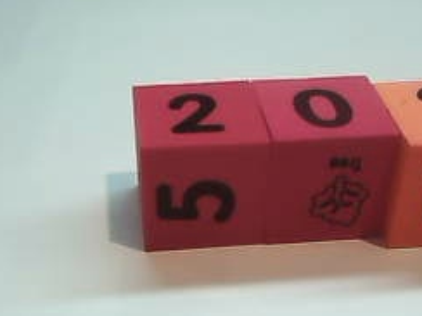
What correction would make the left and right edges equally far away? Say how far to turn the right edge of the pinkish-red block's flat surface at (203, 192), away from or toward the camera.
turn it toward the camera by 8 degrees

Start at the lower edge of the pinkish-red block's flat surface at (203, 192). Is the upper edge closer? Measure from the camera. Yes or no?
yes

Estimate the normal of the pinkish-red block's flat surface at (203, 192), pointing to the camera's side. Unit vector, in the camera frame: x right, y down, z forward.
[0.12, 0.55, -0.83]

